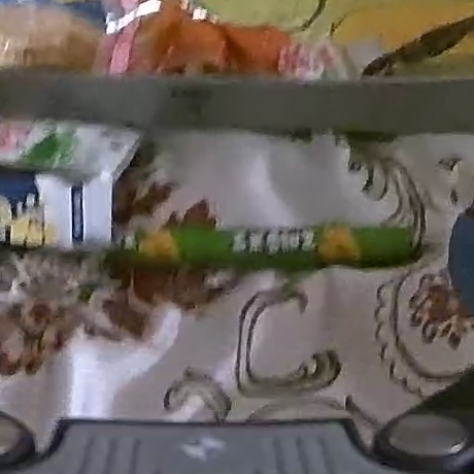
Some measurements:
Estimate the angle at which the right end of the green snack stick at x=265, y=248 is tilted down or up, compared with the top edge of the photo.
up by 1 degree
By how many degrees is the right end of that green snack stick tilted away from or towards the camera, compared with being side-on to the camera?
towards the camera by 4 degrees
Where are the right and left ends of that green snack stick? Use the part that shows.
x=420, y=243 and x=109, y=247
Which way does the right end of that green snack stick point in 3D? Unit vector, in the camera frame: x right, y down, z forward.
x=1.00, y=-0.01, z=-0.10
